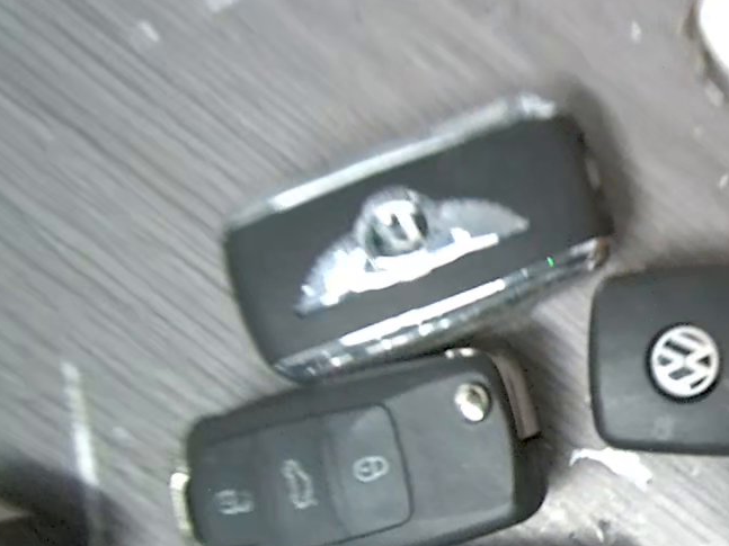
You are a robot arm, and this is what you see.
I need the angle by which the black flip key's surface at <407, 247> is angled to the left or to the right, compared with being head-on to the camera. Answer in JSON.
{"direction": "left", "degrees": 30}
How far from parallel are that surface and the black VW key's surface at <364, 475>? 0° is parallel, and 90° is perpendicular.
2 degrees.
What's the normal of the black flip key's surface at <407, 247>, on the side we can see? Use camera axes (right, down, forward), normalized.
(-0.54, 0.02, -0.84)
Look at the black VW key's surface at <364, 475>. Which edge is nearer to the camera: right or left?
Right.
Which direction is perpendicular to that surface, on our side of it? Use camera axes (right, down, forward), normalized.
(-0.56, 0.00, -0.83)
